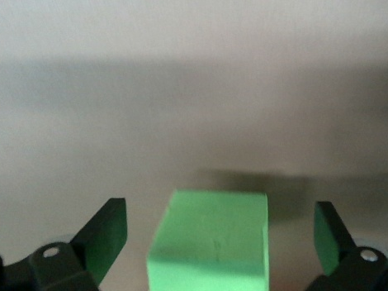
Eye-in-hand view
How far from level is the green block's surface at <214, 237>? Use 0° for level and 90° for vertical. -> 89 deg.
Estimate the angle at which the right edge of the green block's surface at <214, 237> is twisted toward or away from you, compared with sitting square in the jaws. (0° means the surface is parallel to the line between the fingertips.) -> 2 deg away from me.
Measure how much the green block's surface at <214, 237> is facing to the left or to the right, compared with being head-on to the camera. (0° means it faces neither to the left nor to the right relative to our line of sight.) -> 1 deg to the left.
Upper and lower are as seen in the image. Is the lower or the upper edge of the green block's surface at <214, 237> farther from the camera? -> The upper edge.
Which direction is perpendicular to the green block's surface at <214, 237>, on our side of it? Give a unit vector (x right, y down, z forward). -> x=-0.02, y=-0.92, z=-0.39
